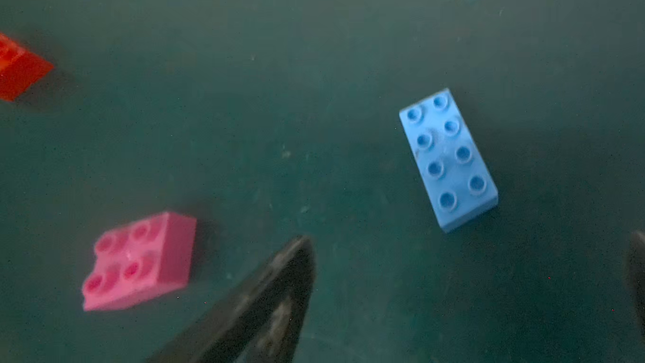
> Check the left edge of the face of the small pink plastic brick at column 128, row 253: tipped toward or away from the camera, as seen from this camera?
Away
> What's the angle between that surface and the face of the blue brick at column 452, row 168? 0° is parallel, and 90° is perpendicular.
5°
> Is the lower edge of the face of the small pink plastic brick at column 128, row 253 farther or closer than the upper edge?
Closer
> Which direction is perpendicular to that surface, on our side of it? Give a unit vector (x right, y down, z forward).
(-0.47, -0.20, -0.86)
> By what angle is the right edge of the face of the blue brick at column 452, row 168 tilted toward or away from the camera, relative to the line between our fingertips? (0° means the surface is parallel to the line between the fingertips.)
Toward by 5°
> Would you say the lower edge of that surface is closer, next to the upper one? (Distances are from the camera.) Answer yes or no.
Yes
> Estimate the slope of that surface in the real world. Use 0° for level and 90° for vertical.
2°
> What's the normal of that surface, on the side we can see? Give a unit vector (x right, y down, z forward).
(-0.43, -0.28, -0.86)
